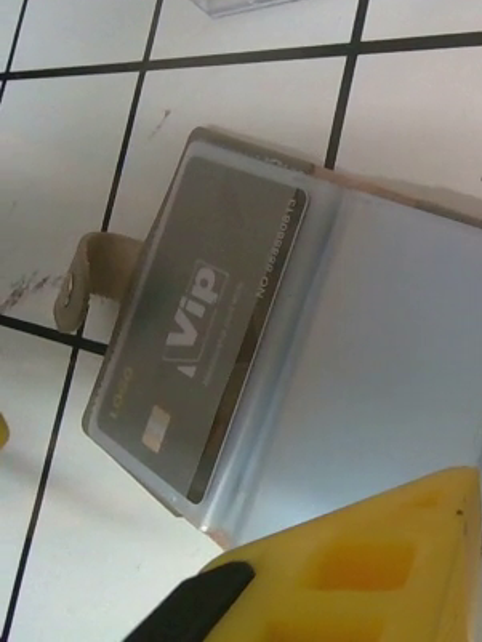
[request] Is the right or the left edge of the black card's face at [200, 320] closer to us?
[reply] Right.
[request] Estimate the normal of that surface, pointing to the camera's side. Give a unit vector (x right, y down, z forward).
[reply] (-0.78, -0.12, -0.62)
